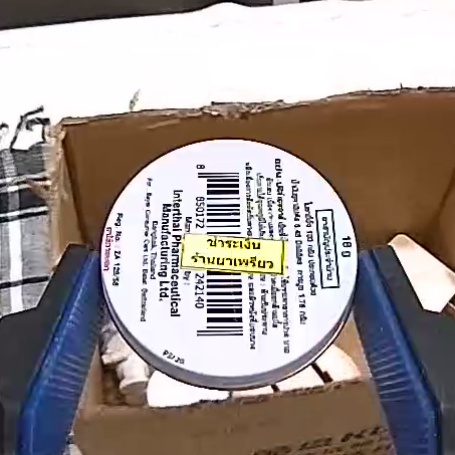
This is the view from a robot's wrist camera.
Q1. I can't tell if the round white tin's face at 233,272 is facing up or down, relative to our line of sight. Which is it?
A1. Up

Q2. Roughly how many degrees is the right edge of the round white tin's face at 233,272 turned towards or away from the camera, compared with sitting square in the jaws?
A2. 1 degree towards the camera

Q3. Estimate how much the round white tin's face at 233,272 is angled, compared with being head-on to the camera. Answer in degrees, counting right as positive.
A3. 0

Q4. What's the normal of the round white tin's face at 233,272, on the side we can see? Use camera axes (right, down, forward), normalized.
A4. [0.00, -0.37, -0.93]

